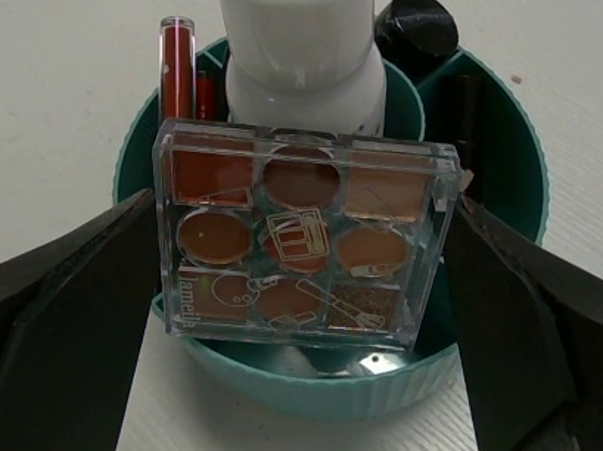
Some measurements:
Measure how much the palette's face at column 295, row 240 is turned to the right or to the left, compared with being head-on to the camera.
2° left
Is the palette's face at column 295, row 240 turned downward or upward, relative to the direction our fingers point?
up
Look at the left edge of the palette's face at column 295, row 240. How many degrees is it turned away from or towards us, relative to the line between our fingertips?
1° towards
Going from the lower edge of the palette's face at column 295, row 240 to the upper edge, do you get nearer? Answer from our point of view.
yes
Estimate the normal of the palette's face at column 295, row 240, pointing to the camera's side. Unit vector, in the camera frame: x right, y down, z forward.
[-0.03, 0.58, -0.81]
